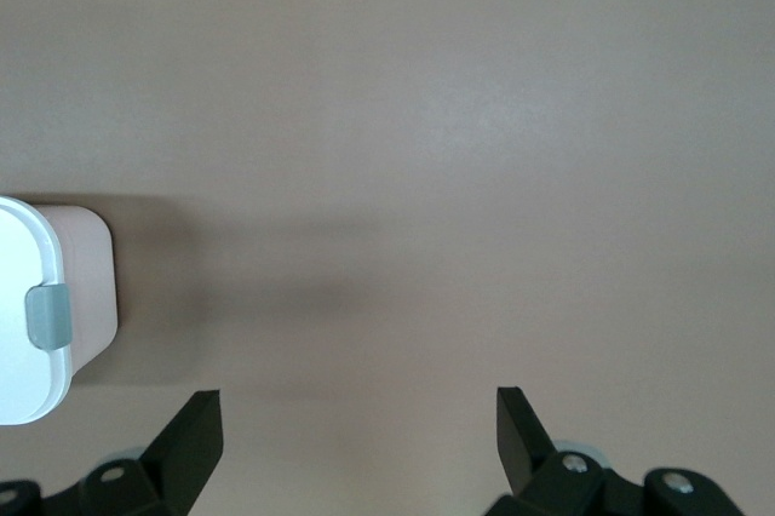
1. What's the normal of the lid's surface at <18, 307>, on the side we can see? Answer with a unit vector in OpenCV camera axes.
x=0.04, y=0.20, z=-0.98
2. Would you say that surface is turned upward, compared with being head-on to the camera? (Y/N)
N
